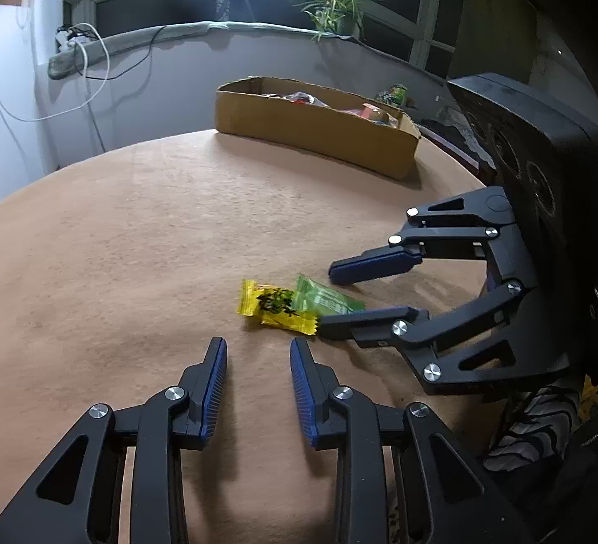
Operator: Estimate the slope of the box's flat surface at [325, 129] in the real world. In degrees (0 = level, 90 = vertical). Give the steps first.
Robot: Normal (right, down, forward): [-0.27, 0.81, -0.53]
Up: [0.20, -0.61, -0.76]
Result: 82°
